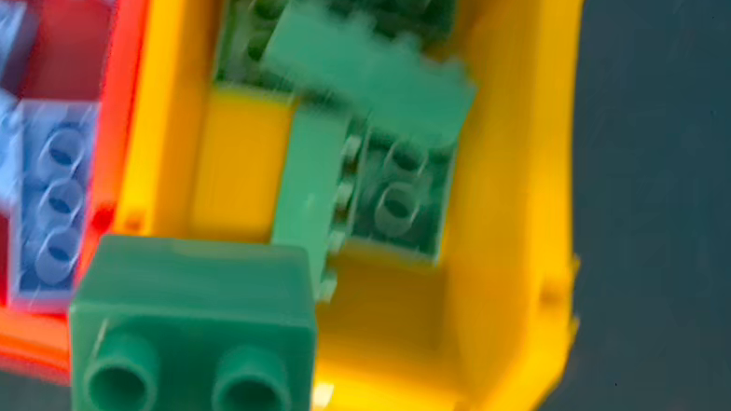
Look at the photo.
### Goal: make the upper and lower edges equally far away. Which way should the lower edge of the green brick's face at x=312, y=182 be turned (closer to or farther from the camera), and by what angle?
turn it 4° farther from the camera

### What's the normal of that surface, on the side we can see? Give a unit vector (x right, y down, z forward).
x=0.07, y=-0.04, z=-1.00

